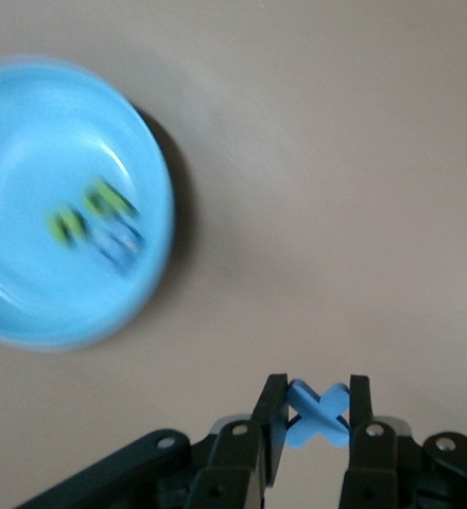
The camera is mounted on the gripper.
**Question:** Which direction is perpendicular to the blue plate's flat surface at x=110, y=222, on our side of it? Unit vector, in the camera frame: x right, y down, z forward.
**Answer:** (-0.36, 0.01, -0.93)

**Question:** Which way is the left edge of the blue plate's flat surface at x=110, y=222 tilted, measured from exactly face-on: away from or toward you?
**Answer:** away

